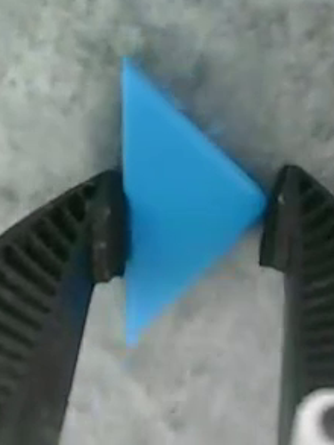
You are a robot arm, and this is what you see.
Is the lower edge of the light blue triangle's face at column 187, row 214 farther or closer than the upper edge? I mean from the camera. farther
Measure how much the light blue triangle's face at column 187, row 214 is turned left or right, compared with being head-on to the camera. left by 2 deg
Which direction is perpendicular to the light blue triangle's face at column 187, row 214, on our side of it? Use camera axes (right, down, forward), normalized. x=-0.06, y=0.42, z=-0.91
